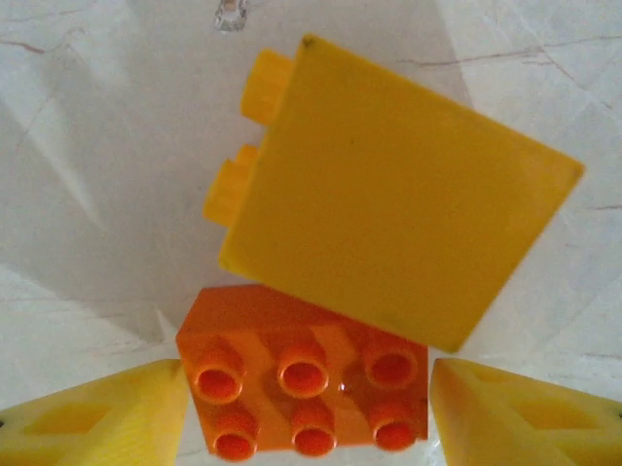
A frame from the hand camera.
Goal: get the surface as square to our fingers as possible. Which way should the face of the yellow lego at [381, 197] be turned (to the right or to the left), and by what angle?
Turn it 1 degree to the right.
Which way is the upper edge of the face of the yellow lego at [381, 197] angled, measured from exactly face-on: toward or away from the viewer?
Toward the viewer.
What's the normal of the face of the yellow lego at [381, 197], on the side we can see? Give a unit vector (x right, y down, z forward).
[0.00, 0.35, -0.94]
